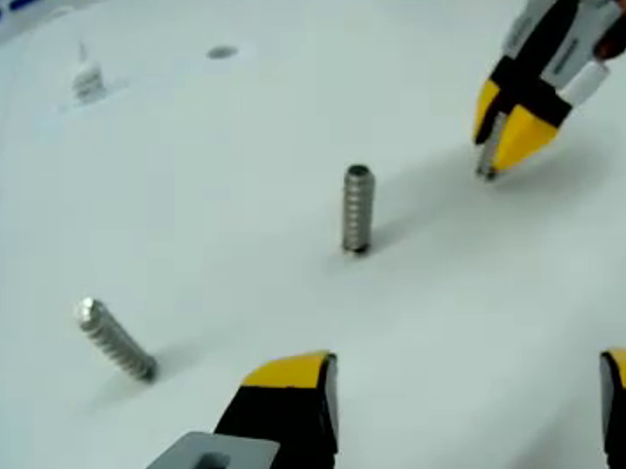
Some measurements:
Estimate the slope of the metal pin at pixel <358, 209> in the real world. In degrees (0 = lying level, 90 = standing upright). 90°
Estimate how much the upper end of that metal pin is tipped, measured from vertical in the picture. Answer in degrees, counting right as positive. 3
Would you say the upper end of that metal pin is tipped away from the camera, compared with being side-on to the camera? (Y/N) N
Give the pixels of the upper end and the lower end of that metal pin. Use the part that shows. <360, 165> and <356, 254>
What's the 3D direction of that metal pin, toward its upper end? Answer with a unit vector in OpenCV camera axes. (-0.05, -0.65, -0.76)
